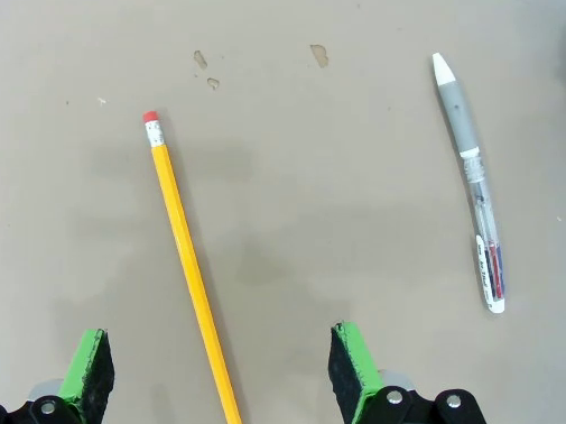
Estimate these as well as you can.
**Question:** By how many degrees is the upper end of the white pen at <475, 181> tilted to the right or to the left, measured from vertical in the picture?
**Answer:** To the left by 13 deg.

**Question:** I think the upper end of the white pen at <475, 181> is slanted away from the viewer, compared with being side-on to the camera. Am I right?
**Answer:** No.

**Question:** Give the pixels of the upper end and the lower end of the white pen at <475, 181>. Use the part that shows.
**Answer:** <437, 52> and <495, 313>

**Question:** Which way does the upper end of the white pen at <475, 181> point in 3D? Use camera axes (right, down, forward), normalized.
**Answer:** [-0.30, -0.94, -0.14]

